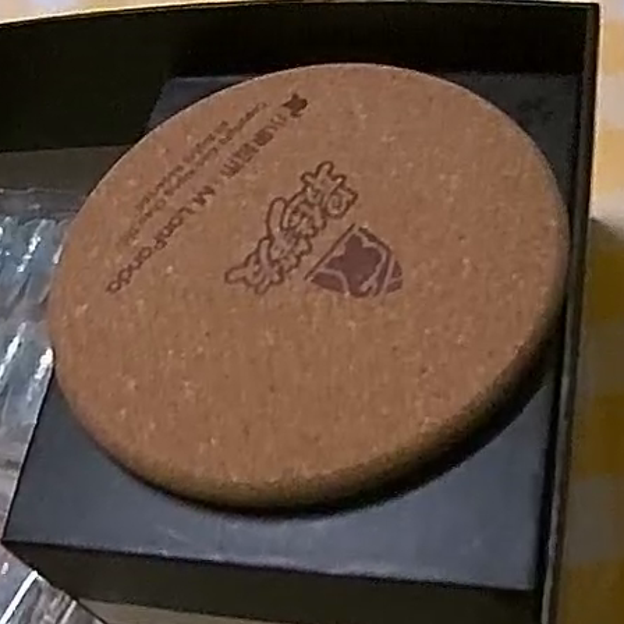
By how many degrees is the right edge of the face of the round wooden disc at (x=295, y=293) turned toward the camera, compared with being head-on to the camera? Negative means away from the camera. 16
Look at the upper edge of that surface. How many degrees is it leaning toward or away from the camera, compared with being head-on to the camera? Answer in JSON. {"direction": "away", "degrees": 35}
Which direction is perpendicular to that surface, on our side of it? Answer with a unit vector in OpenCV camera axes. [-0.22, -0.55, -0.81]
